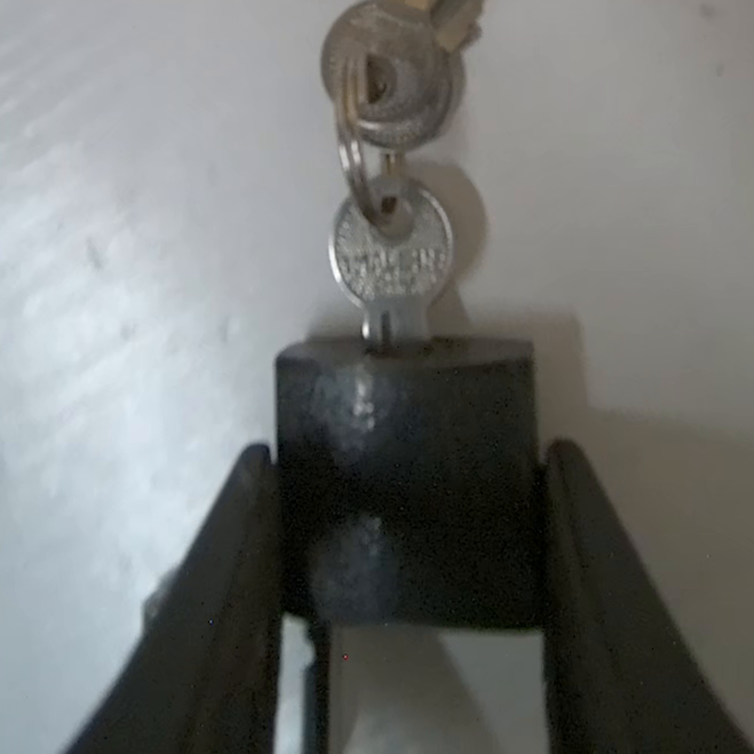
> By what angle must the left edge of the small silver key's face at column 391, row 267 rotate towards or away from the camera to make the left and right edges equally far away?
turn it 5 deg towards the camera
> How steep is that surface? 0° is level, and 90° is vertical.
2 deg
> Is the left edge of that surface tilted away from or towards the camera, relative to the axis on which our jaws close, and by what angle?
4 deg away from the camera
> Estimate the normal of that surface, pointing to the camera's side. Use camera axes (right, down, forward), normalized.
[-0.10, 0.24, -0.97]
